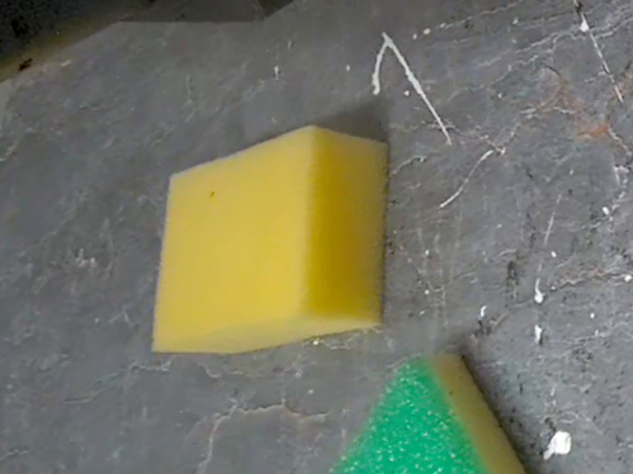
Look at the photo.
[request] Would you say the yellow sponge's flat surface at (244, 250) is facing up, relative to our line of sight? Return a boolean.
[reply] True
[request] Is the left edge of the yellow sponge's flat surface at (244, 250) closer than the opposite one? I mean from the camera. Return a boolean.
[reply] False
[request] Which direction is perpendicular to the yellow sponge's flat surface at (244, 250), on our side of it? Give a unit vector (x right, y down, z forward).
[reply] (-0.86, -0.13, -0.50)
